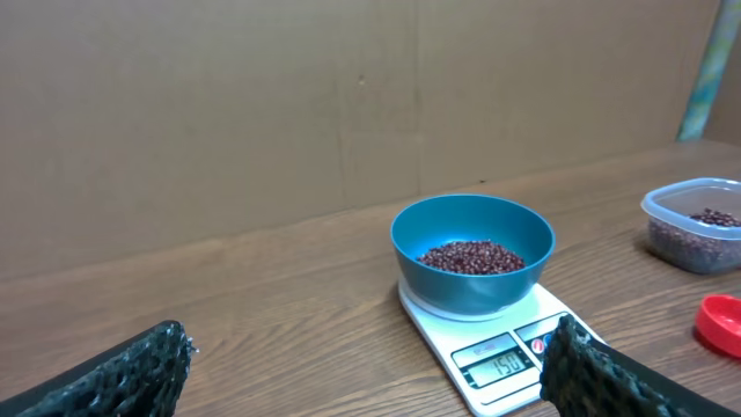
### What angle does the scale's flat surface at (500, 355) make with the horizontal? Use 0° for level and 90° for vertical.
6 degrees

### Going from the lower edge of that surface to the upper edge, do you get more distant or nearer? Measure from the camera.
more distant

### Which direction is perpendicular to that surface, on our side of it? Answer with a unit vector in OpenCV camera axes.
(-0.05, -0.84, -0.54)

